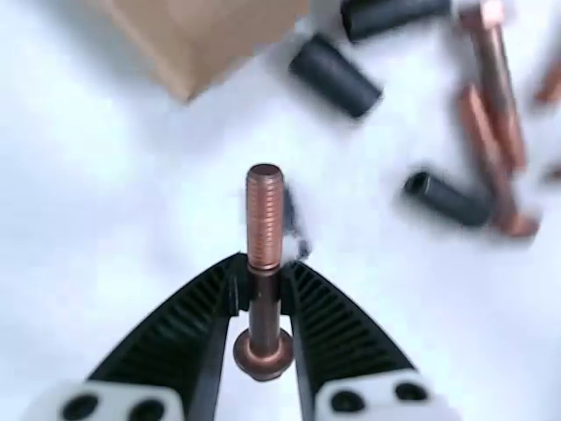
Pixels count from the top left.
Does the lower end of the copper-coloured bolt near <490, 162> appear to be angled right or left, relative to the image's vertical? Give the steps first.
Ends: lower <519, 239>; upper <462, 87>
Result: right
